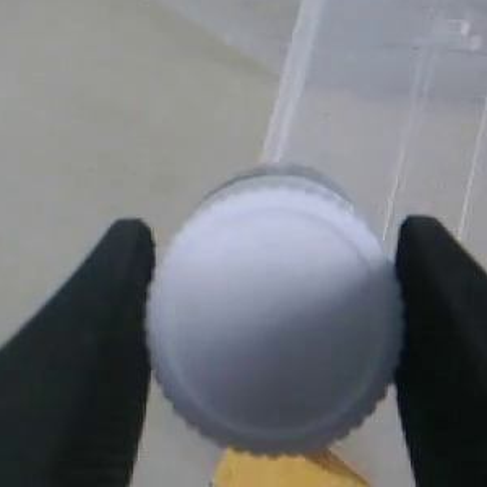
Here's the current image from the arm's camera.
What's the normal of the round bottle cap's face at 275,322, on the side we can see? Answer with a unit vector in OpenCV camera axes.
[-0.04, 0.28, -0.96]
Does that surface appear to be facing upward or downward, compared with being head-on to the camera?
Down.
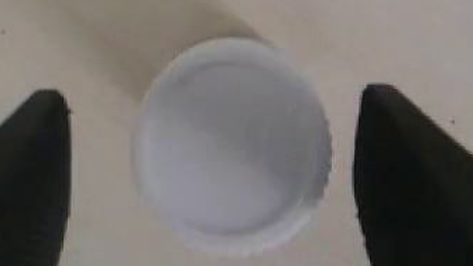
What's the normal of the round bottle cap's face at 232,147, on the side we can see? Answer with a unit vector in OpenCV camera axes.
[-0.10, 0.10, -0.99]
